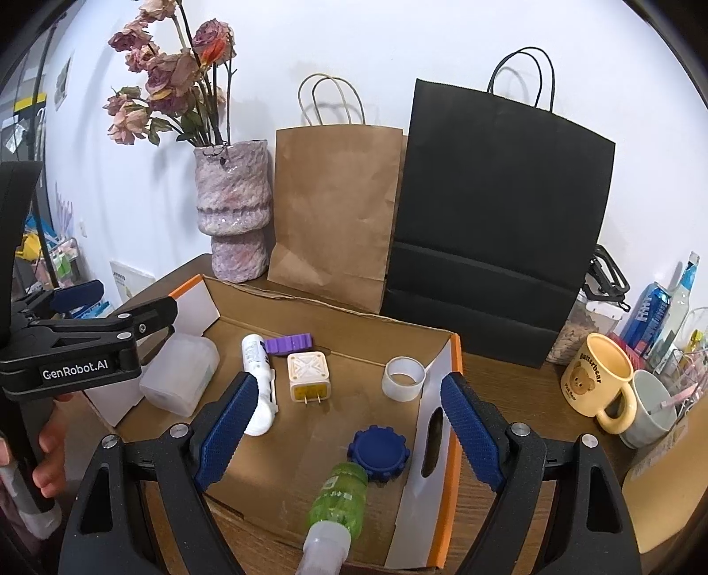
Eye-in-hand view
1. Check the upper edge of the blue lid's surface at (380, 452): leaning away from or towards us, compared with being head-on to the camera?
away from us
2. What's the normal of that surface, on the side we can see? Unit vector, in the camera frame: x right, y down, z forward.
(0.07, -0.85, -0.53)
